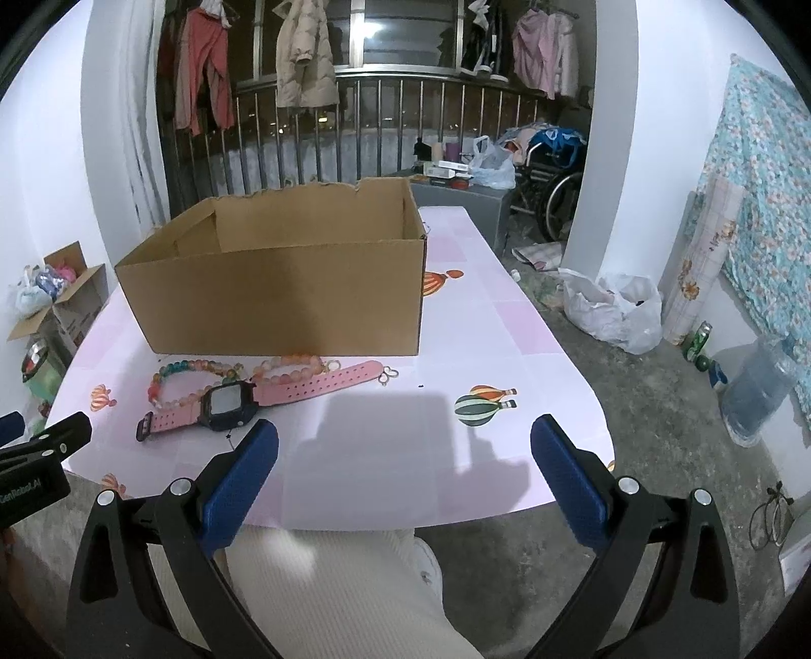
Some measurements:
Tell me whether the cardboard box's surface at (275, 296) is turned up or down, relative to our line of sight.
Down.
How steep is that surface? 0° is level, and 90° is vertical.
88°.
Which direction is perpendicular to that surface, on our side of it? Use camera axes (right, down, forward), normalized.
(0.04, 0.65, -0.76)
